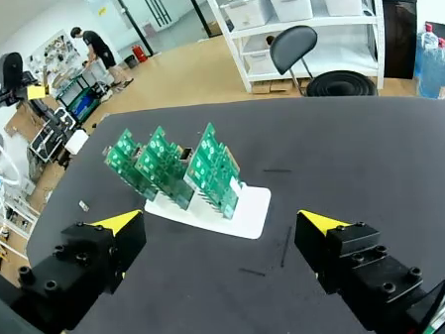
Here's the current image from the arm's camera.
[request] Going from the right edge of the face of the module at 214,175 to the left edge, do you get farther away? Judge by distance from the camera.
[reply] No
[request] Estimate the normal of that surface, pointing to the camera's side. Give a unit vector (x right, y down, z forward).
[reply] (0.87, 0.07, -0.49)
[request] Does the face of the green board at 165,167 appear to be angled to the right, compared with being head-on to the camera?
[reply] Yes
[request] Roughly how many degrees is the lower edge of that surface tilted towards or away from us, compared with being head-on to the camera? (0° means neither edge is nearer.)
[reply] Away by 7°
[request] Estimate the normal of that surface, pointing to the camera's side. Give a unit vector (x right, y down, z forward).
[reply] (0.86, 0.08, -0.50)
